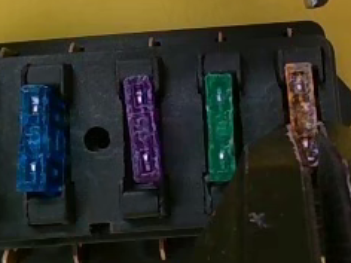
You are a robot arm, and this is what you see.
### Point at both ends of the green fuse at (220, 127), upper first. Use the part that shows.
(219, 73) and (221, 182)

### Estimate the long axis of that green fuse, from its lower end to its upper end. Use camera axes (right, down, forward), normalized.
x=-0.01, y=-1.00, z=0.08

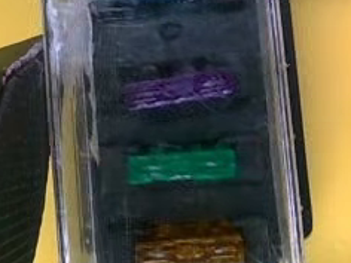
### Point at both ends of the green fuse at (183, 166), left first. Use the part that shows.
(129, 170) and (236, 162)

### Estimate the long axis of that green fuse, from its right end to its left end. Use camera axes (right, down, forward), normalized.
x=-0.99, y=0.08, z=0.10

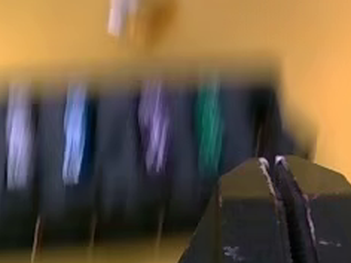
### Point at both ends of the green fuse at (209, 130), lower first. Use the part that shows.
(211, 174) and (207, 85)

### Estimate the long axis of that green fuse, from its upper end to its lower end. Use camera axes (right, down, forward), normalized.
x=0.01, y=0.93, z=-0.36

